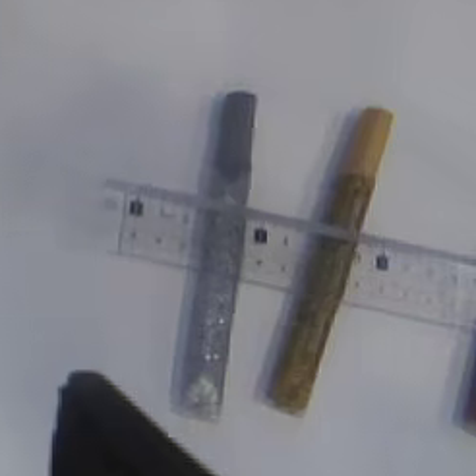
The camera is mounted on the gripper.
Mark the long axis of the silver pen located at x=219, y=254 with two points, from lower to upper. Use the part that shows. x=196, y=417 and x=242, y=91
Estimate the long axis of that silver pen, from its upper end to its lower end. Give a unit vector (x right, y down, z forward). x=-0.13, y=0.95, z=-0.27
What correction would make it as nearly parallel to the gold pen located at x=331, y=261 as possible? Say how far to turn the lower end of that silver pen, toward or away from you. Turn it 3° toward me.
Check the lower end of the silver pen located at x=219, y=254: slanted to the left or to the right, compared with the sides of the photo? Left.
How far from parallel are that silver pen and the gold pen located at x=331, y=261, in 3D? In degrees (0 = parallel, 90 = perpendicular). 11°.
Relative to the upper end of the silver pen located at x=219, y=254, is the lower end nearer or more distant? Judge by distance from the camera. Nearer.
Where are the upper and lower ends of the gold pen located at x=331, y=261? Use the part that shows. x=381, y=109 and x=283, y=410
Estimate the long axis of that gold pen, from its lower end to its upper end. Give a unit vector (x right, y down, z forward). x=0.30, y=-0.90, z=0.32
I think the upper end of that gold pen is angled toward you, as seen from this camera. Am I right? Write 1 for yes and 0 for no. 0
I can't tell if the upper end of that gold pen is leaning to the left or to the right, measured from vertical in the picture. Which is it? Right.
